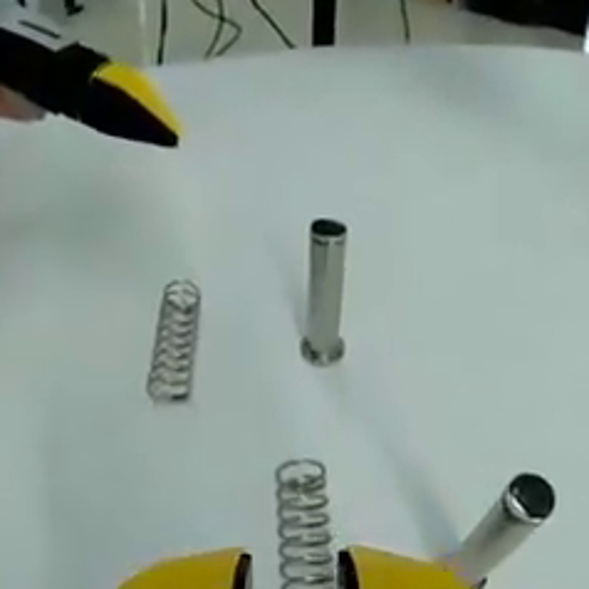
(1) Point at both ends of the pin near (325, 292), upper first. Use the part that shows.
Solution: (329, 219) and (321, 364)
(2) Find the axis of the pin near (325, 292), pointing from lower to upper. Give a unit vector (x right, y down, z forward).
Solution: [0.00, -0.73, -0.69]
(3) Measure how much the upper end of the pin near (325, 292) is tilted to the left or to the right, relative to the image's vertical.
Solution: 3 degrees to the right.
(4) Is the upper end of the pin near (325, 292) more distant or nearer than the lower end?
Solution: Nearer.
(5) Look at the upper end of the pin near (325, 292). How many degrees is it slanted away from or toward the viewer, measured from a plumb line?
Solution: 1 degree toward the viewer.
